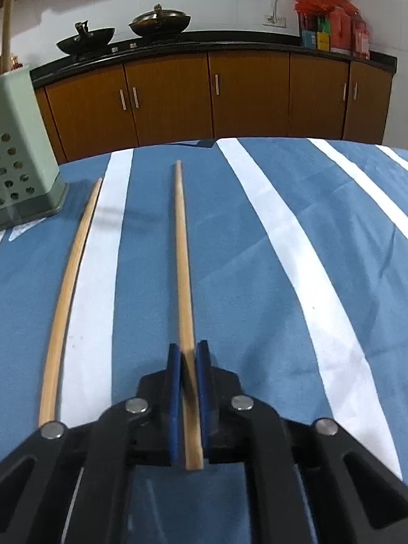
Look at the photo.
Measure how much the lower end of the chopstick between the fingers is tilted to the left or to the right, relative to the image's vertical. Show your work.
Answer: Ends: lower (195, 470); upper (177, 160)
Result: 3° right
